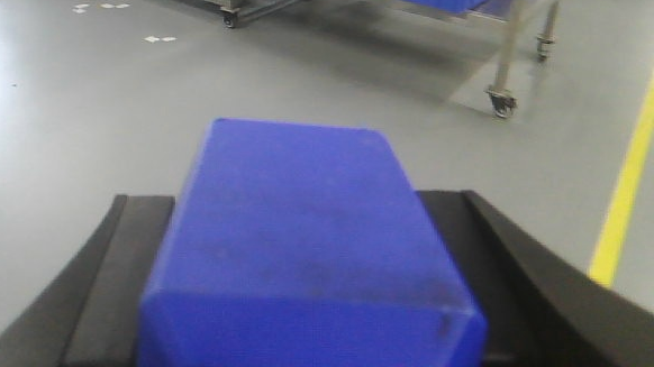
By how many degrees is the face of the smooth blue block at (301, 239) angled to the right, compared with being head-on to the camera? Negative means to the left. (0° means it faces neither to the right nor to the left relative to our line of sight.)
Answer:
5
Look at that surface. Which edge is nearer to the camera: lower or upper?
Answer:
lower
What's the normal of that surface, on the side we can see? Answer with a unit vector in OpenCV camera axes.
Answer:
(0.07, -0.86, -0.50)
